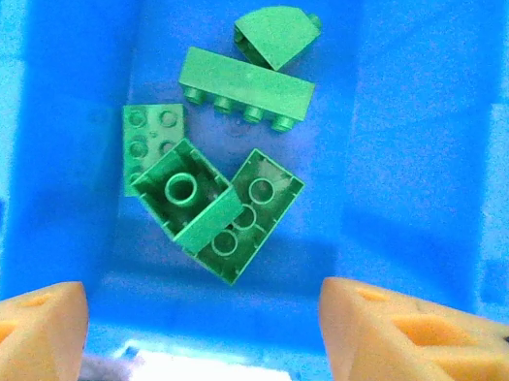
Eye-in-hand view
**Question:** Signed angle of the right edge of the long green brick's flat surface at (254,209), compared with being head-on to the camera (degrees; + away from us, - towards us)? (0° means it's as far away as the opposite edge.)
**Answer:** 3

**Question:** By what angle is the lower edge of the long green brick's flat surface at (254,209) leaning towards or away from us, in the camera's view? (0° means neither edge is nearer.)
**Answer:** away by 6 degrees

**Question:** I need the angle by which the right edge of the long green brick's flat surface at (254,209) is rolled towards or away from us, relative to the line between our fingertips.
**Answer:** towards by 5 degrees

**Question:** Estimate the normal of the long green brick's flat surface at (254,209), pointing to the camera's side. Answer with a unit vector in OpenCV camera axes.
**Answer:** [0.05, 0.05, -1.00]

